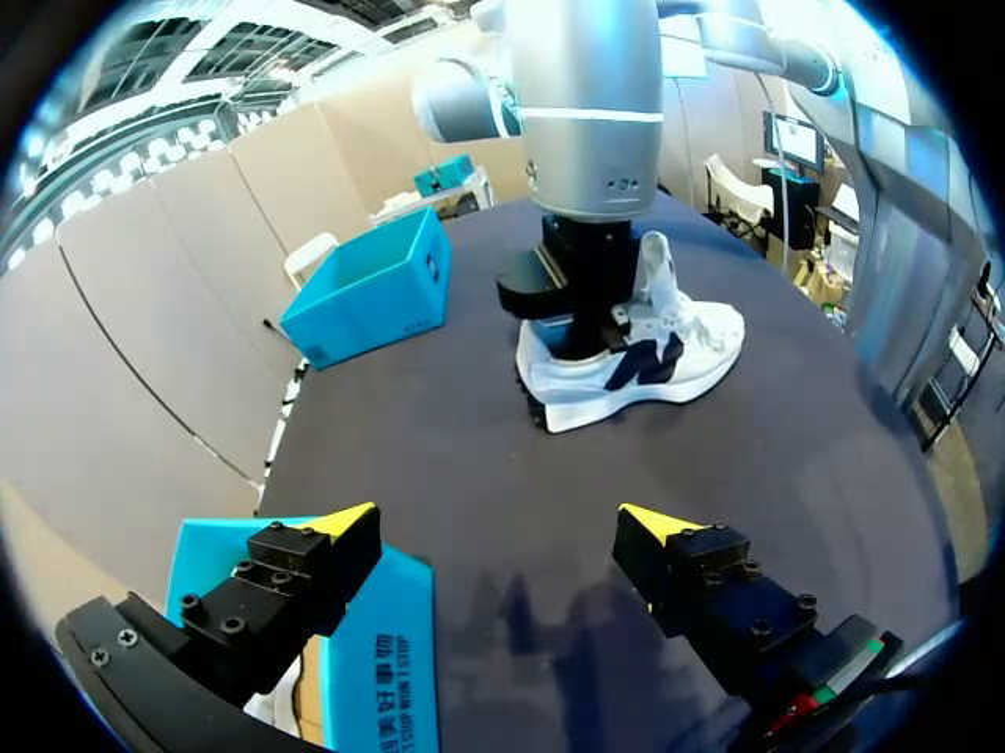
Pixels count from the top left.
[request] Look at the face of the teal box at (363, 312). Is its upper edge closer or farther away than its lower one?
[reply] Closer
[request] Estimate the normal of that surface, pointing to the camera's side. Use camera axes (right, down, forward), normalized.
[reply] x=0.11, y=0.71, z=-0.70
